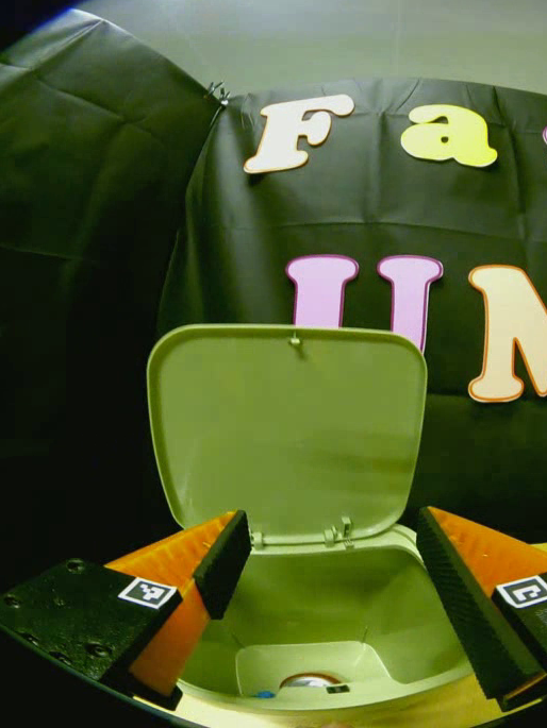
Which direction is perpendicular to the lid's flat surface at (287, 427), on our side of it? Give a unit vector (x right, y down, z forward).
[-0.02, 0.23, -0.97]
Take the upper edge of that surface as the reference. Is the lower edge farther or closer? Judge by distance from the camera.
Farther
